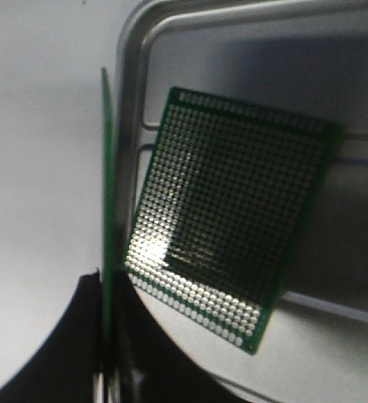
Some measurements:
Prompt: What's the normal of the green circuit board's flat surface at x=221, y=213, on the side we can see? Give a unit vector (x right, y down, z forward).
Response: x=-0.47, y=0.06, z=-0.88

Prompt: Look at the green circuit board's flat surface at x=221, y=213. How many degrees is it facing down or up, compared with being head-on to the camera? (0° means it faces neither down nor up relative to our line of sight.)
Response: down by 5 degrees

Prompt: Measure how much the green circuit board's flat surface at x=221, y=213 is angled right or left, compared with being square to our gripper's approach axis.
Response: left by 40 degrees

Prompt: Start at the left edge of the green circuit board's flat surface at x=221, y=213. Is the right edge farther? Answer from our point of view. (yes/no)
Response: no

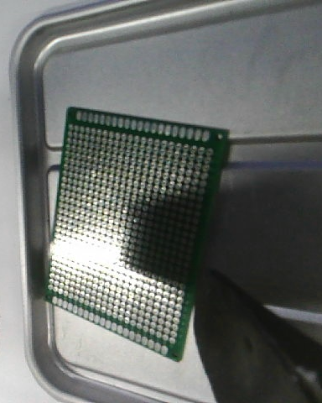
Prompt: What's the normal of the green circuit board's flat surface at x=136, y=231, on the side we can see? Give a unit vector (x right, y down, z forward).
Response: x=-0.38, y=0.12, z=-0.91

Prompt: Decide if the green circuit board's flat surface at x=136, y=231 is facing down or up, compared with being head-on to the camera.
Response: down

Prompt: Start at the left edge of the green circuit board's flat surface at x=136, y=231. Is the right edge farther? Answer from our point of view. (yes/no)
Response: no

